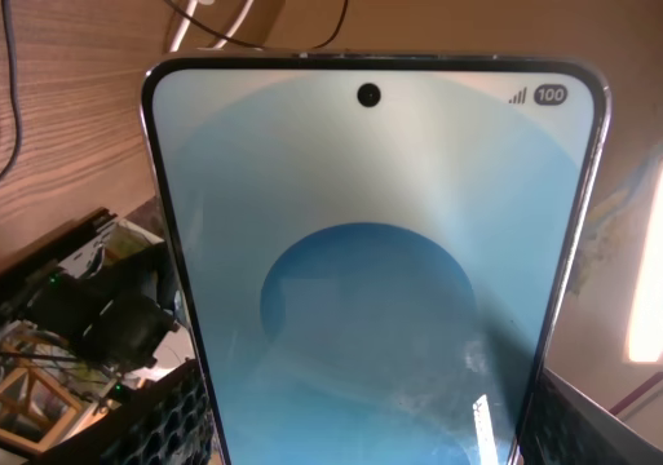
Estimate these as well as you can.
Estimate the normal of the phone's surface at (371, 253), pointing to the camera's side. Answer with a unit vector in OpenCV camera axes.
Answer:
(-0.10, 0.41, -0.91)
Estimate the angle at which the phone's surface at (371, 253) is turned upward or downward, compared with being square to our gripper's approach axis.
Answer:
2 degrees upward.
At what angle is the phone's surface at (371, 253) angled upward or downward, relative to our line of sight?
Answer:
27 degrees downward.
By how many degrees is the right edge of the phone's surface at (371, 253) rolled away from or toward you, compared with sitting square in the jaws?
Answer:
1 degree toward me.
